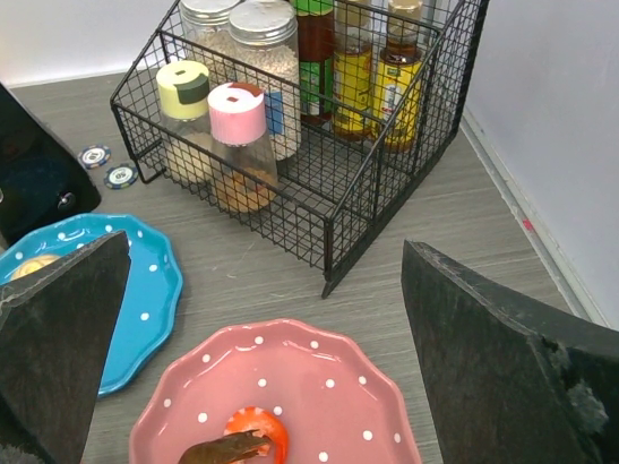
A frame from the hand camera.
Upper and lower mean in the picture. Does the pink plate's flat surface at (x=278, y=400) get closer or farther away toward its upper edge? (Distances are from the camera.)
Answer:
Farther away
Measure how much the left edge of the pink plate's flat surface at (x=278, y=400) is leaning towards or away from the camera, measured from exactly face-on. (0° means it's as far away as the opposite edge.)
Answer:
4 degrees away from the camera
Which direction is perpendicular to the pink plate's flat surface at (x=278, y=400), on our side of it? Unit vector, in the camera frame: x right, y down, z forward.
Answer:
(-0.02, -0.61, -0.79)
